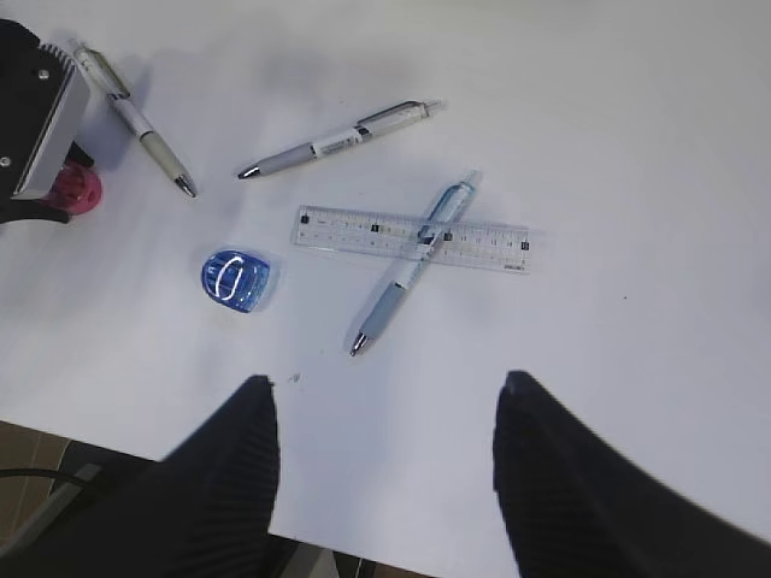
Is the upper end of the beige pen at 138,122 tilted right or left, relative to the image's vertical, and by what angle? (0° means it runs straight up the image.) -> Left by 37 degrees.
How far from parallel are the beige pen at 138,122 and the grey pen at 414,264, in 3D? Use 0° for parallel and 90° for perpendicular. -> 71 degrees.
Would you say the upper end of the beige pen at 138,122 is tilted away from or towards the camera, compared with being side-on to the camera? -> Away.
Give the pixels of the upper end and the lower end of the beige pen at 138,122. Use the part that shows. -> 75,38 and 194,197
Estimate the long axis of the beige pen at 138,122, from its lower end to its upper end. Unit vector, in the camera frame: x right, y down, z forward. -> (-0.61, -0.78, 0.11)
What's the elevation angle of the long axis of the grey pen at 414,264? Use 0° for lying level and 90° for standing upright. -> 1 degree.
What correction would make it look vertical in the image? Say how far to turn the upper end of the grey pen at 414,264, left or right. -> Turn it left by 33 degrees.
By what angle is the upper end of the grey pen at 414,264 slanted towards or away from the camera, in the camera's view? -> Away by 8 degrees.
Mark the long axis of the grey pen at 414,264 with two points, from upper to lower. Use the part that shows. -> 475,169 and 354,357
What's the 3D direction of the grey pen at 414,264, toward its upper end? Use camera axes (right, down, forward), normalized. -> (0.54, -0.84, 0.07)
